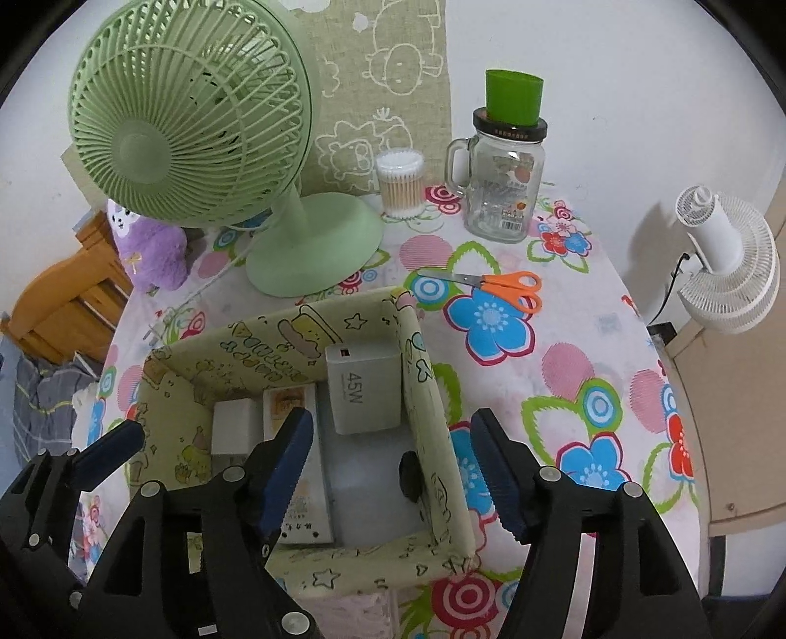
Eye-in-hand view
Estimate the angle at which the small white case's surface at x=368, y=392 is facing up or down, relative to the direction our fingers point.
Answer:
6° down
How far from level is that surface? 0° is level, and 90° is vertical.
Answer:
55°
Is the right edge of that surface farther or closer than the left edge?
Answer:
Farther
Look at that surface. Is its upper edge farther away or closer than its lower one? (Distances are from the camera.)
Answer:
Closer
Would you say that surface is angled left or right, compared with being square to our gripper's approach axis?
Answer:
Right
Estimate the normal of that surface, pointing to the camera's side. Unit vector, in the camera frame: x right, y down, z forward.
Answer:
[0.22, 0.29, -0.93]
